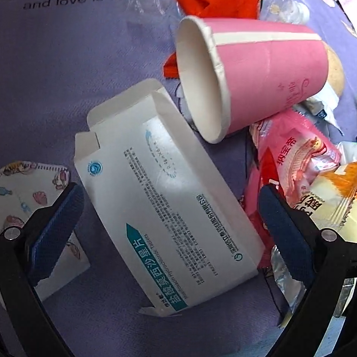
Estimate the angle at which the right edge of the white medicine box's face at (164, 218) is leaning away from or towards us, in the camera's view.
towards by 7°
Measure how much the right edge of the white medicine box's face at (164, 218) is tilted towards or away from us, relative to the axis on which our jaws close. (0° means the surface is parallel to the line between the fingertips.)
towards by 7°
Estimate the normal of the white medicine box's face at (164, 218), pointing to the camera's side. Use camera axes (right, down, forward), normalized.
x=-0.07, y=-0.12, z=-0.99
